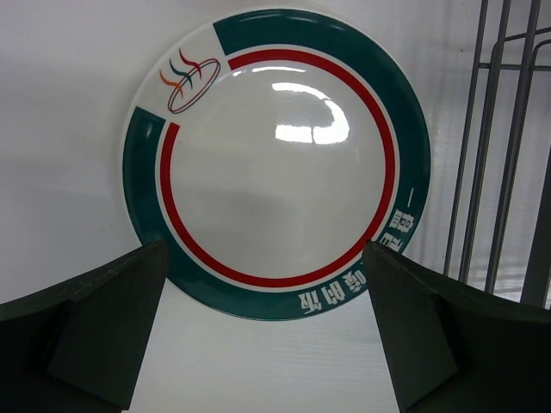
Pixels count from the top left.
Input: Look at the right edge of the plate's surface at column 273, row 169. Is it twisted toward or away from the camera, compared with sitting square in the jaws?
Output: away from the camera
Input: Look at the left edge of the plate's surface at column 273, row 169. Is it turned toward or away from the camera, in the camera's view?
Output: toward the camera
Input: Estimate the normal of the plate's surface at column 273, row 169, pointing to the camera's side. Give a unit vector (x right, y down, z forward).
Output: [0.15, 0.22, -0.96]
